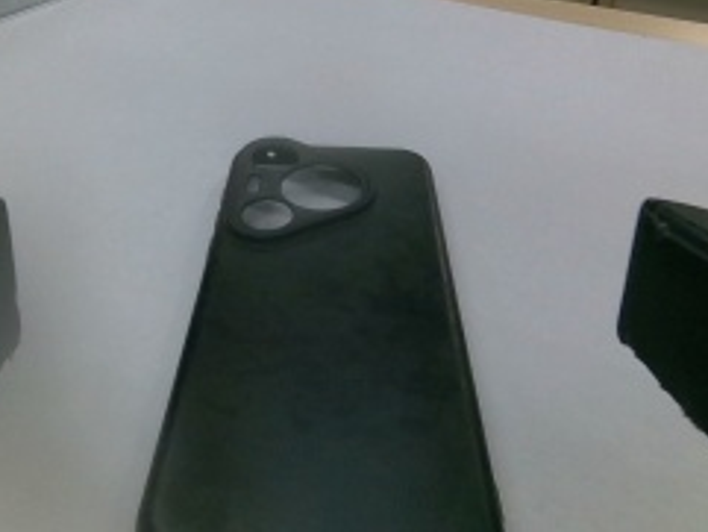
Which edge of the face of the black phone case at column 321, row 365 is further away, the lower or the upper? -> upper
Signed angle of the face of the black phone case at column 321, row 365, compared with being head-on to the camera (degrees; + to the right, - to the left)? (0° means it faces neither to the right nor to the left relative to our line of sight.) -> 3
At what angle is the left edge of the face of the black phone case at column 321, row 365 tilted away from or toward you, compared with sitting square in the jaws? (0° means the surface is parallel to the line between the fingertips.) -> 2° away
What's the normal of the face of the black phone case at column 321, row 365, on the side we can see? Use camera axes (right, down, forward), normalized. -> [0.06, -0.74, -0.67]
